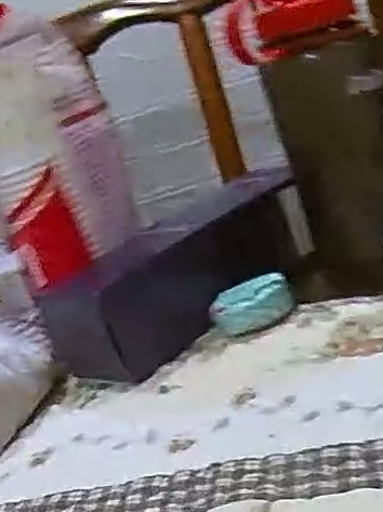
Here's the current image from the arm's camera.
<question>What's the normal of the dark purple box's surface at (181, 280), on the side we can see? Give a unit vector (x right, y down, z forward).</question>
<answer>[0.64, -0.08, -0.76]</answer>
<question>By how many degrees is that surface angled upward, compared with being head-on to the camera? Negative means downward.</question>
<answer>5</answer>
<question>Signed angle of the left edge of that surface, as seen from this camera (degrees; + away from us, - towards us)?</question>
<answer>-39</answer>
